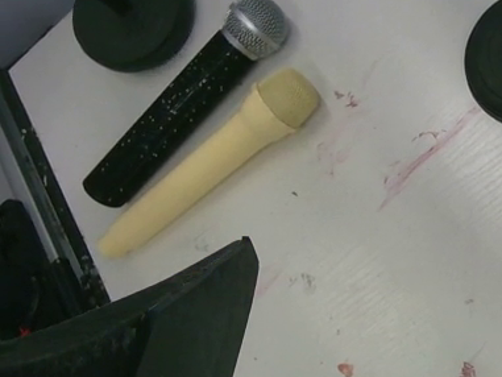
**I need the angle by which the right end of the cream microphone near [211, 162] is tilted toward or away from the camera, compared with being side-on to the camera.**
Toward the camera by 30 degrees.

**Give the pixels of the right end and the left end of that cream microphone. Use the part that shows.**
[307, 79] and [103, 255]

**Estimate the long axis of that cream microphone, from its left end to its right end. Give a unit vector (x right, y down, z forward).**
(0.67, -0.58, -0.46)

